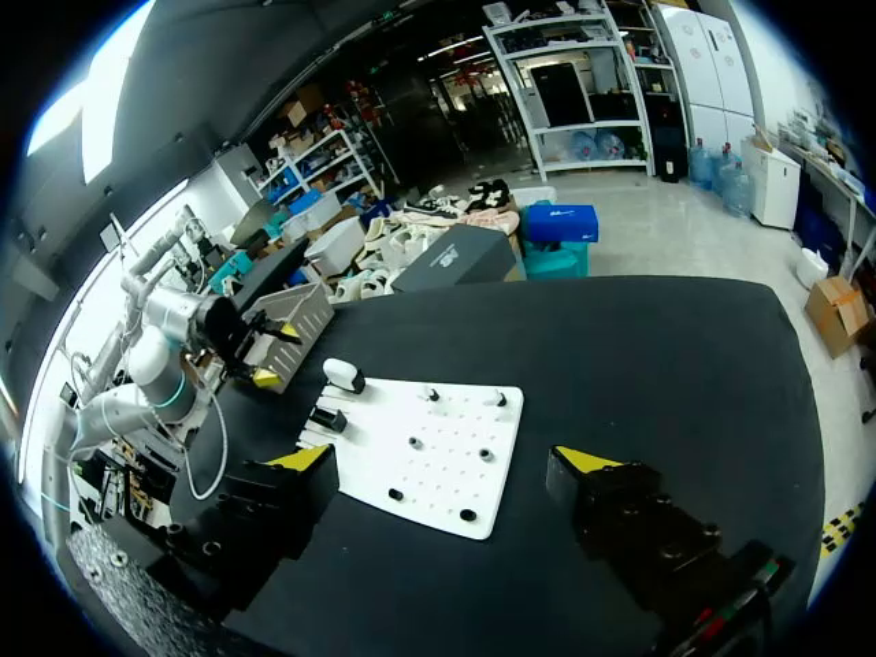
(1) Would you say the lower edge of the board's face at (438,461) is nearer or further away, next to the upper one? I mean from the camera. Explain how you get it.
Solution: Normal (right, down, forward): (-0.40, -0.67, -0.63)
Result: nearer
